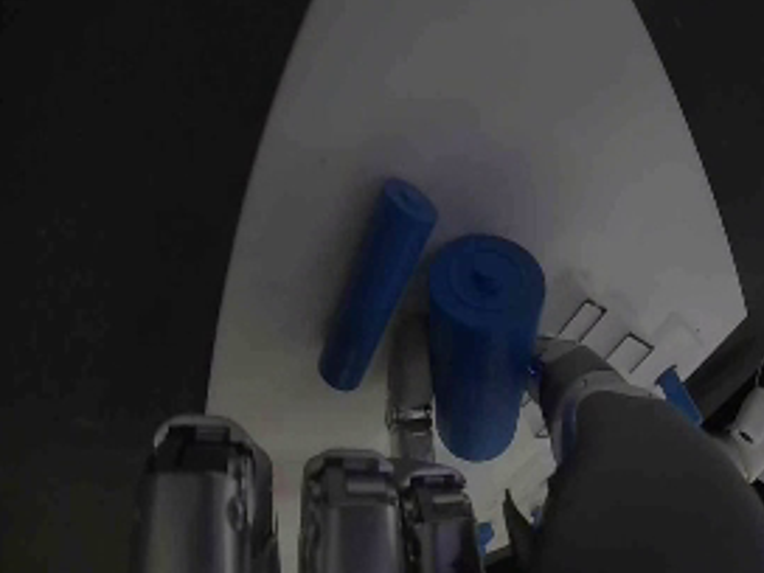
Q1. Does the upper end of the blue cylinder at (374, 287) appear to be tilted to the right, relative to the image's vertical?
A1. yes

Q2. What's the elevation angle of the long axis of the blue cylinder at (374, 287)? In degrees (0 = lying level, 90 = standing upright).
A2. 0°

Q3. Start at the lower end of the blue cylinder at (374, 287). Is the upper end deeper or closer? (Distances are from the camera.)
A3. closer

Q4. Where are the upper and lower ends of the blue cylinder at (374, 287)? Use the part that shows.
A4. (417, 189) and (335, 387)

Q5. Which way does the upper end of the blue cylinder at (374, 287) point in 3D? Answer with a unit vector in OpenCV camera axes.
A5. (0.40, -0.76, -0.51)

